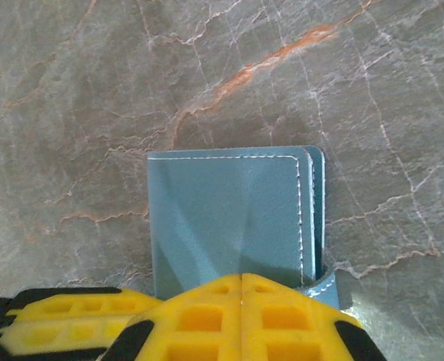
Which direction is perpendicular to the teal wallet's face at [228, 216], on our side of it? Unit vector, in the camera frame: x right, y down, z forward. (-0.58, 0.10, -0.81)
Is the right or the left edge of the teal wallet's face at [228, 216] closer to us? right
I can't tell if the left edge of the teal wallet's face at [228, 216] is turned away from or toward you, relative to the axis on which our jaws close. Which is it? away
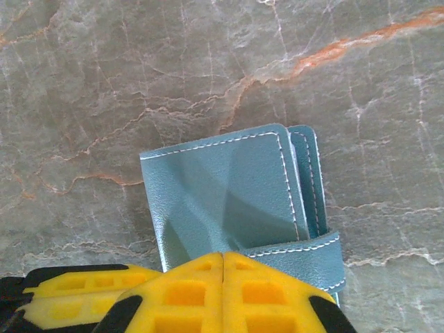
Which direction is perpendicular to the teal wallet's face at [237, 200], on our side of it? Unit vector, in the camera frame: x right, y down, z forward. (-0.42, 0.13, -0.90)
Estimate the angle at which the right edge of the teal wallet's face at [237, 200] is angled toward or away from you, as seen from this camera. toward by 23°
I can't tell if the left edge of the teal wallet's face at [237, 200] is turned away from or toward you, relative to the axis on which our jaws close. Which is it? away
